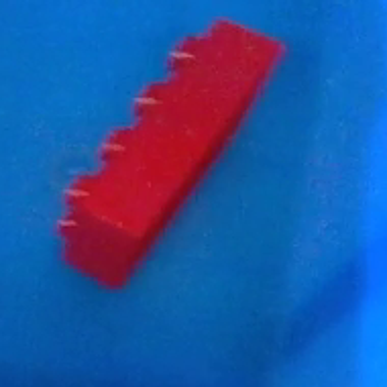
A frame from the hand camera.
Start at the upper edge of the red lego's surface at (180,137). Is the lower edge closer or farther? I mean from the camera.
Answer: closer
